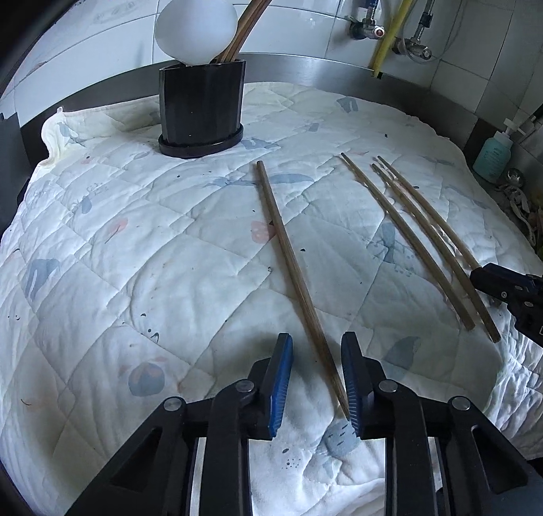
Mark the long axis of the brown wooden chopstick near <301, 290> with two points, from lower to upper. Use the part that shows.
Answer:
<349, 417> and <258, 161>
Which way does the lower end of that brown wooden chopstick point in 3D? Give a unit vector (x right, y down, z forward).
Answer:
[0.22, 0.76, -0.61]
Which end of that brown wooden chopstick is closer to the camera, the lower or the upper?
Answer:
Lower.
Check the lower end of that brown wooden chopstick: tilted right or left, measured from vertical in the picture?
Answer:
Right.
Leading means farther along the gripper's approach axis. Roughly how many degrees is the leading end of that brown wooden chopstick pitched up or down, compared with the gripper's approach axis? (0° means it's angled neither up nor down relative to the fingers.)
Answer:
42° up.
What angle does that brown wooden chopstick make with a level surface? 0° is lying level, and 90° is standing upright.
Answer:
0°.
